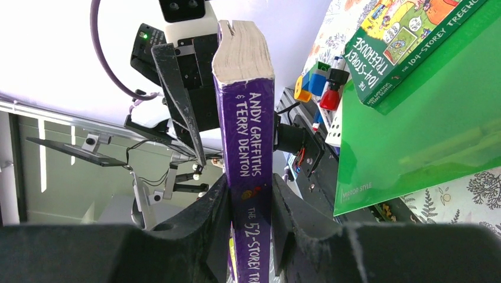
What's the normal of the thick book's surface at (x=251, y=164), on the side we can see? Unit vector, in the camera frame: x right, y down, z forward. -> [0.13, 0.53, -0.84]
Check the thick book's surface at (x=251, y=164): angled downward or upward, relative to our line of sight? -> down
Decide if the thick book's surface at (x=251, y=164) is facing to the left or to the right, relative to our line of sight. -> right
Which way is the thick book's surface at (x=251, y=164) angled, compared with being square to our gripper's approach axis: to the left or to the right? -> right
